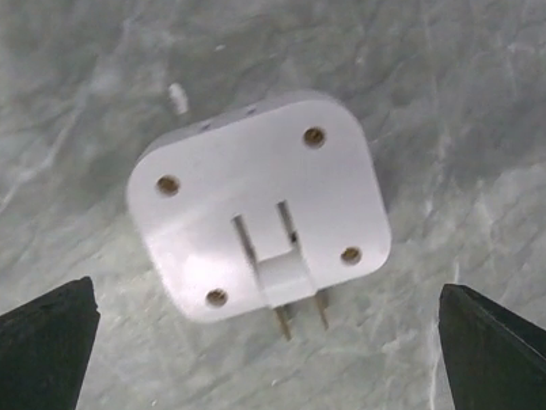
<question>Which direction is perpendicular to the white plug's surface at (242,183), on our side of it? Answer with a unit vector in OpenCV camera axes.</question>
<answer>(0.03, 0.36, -0.93)</answer>
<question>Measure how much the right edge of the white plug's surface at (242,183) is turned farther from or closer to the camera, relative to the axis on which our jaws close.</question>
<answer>farther by 4°</answer>
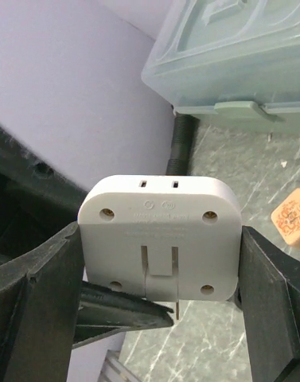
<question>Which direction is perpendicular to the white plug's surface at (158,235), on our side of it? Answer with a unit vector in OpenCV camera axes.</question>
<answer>(-0.10, 0.47, -0.88)</answer>
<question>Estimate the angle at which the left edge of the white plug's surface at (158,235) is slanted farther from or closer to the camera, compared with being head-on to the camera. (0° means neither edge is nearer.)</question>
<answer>farther by 6°</answer>
